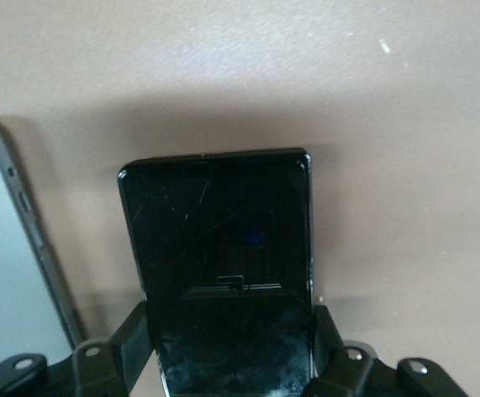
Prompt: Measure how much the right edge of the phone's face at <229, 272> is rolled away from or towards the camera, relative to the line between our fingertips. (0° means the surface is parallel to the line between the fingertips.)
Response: towards the camera by 1°

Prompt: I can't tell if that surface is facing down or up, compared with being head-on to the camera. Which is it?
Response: down

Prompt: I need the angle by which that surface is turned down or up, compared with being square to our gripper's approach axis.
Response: down by 10°

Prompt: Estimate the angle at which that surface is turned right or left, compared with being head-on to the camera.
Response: left by 5°

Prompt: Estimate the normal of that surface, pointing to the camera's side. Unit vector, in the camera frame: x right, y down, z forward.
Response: x=-0.06, y=0.28, z=-0.96

